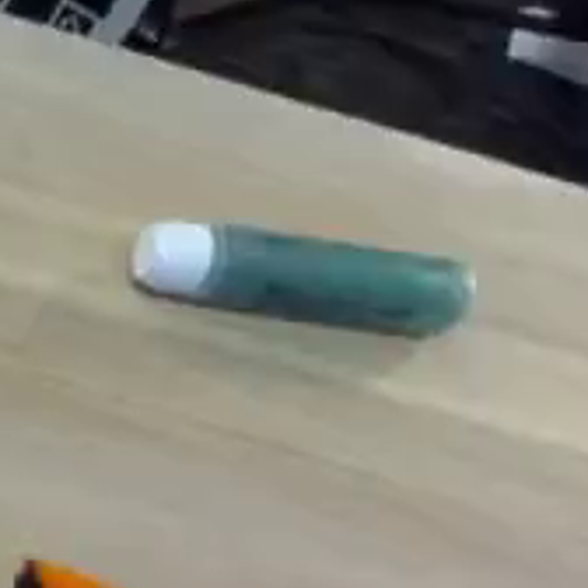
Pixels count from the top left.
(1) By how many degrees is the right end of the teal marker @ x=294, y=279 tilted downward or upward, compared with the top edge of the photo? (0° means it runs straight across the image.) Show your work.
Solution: Ends: right x=469, y=308; left x=135, y=252
Result: Down by 10 degrees.
